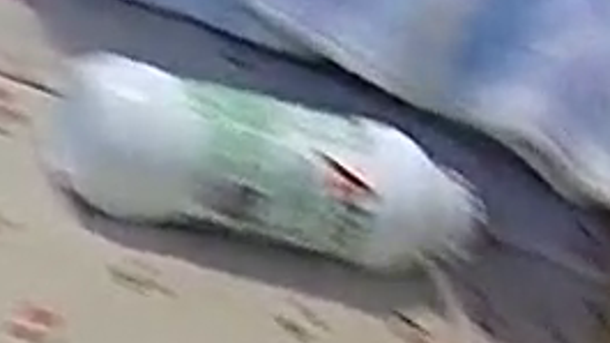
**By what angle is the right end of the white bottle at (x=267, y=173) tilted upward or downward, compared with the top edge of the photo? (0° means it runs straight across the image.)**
downward by 15 degrees

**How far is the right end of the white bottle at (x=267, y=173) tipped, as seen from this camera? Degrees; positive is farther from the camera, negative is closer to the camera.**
28

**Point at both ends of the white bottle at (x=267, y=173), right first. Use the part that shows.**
(x=480, y=238) and (x=49, y=120)

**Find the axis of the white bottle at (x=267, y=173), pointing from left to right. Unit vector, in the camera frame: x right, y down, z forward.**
[0.86, 0.20, 0.48]

